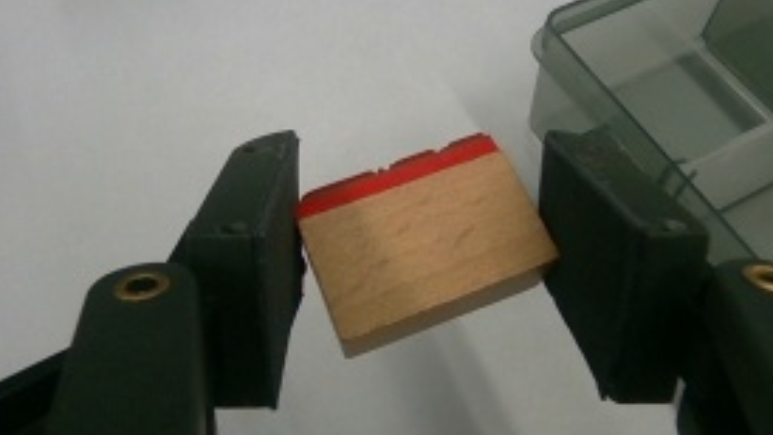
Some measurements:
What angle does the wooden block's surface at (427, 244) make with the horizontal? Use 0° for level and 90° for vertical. 10°.
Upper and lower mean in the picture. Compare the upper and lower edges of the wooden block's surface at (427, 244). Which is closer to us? Lower.
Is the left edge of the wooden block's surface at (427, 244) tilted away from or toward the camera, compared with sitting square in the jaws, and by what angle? 0°.
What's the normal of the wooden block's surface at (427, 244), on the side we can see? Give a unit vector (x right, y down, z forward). [0.03, -0.32, -0.95]
